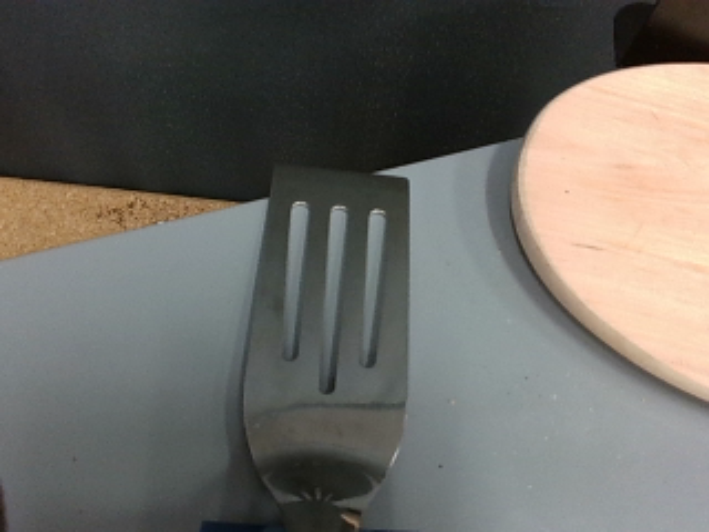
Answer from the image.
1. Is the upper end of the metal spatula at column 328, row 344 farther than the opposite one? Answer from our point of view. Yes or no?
yes
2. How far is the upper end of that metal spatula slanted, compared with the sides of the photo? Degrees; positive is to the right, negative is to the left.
1
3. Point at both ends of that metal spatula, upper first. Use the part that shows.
column 332, row 170 and column 323, row 531
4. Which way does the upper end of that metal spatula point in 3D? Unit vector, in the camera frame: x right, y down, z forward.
(0.00, -0.88, 0.48)
